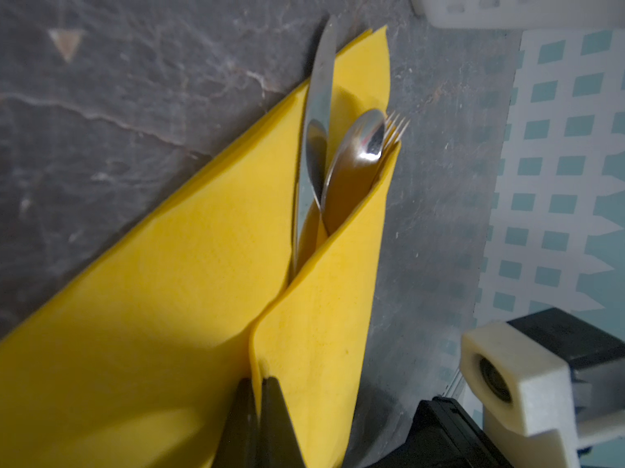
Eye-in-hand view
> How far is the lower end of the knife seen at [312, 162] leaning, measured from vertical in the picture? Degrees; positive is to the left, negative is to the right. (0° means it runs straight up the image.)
6
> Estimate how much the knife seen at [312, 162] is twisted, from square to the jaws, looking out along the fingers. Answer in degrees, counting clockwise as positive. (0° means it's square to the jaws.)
7
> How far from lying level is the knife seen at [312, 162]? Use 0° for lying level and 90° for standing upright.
2 degrees.
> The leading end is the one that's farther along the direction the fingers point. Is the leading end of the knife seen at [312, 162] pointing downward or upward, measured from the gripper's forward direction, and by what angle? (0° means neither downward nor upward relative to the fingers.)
Upward by 67 degrees.
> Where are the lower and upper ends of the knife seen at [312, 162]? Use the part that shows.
[299, 280] and [328, 15]
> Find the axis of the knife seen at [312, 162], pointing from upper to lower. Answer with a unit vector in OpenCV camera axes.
[-0.12, 0.99, 0.03]
